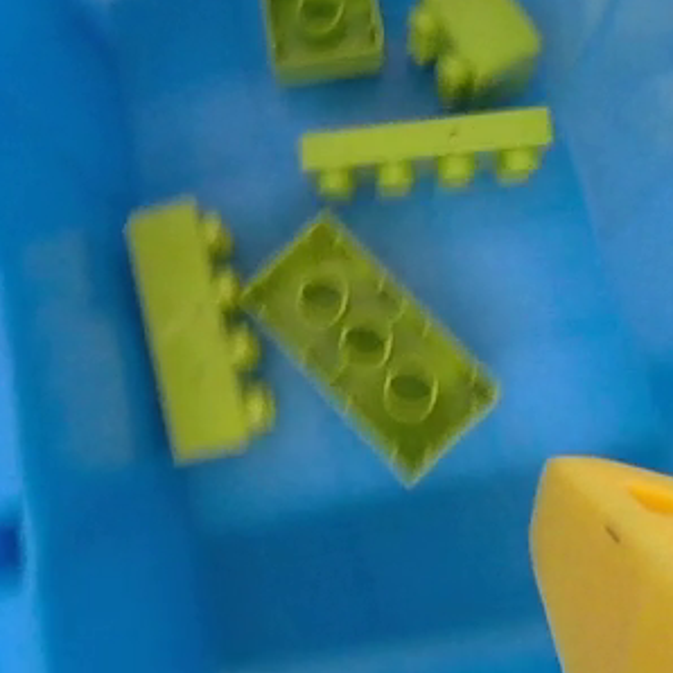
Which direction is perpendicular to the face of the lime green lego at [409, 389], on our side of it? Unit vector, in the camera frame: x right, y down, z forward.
x=-0.11, y=-0.08, z=-0.99

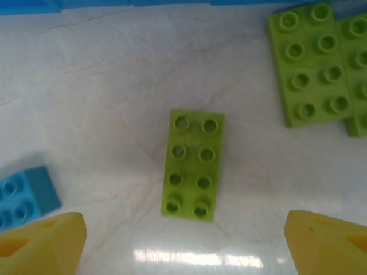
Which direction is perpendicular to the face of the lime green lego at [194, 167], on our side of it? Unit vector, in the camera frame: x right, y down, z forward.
x=-0.13, y=0.04, z=-0.99

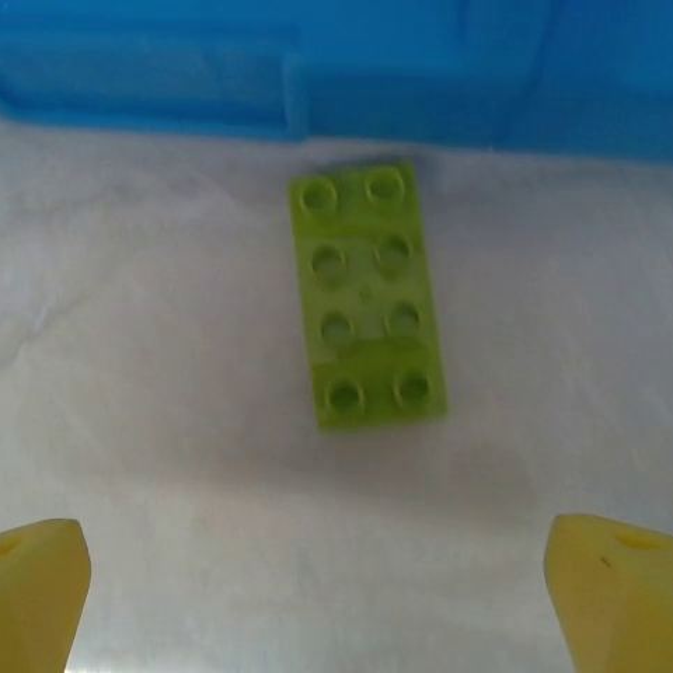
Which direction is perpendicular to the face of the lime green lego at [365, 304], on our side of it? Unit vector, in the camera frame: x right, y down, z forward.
x=-0.06, y=-0.08, z=-0.99

